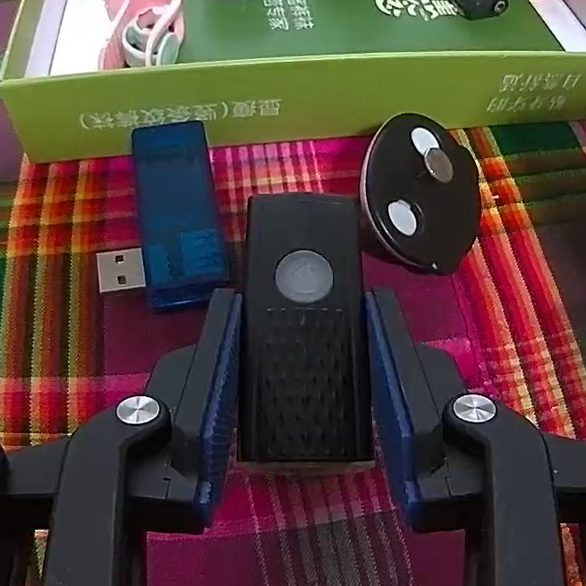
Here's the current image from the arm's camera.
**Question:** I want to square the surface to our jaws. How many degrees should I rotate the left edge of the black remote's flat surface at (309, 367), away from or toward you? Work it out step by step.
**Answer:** Normal (right, down, forward): (0.07, -0.38, -0.92)
Line between the fingertips: (1.00, 0.00, 0.01)
Result: Turn it away from me by 4 deg.

